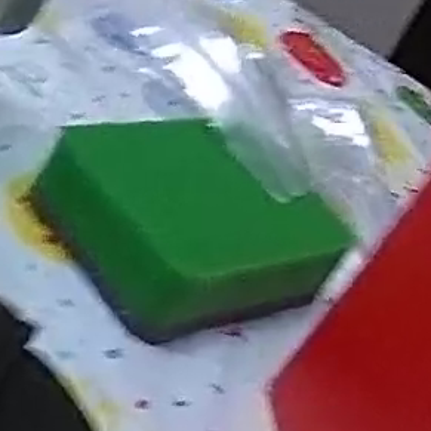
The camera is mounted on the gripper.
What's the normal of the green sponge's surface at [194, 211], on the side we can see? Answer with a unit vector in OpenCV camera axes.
(0.50, -0.71, -0.49)
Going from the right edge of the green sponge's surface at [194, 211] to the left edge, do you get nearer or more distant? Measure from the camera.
nearer
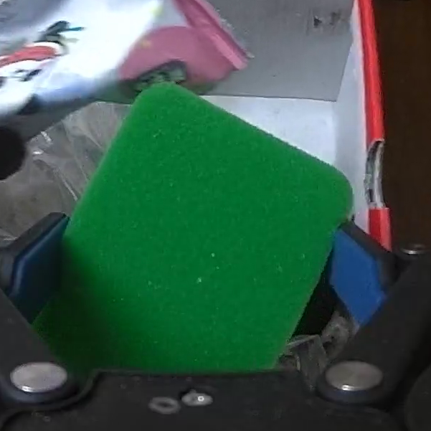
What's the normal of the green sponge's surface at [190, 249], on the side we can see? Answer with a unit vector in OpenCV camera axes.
(0.08, -0.03, -1.00)
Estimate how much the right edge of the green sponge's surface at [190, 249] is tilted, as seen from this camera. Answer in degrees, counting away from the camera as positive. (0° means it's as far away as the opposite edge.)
2
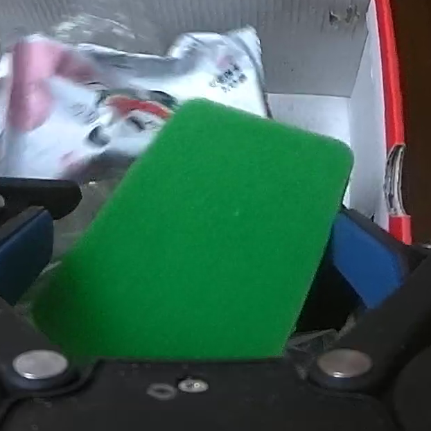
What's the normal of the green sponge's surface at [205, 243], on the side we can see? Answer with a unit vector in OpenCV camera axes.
(0.02, -0.44, -0.90)
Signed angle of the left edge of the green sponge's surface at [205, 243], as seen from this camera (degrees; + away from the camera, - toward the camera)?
0
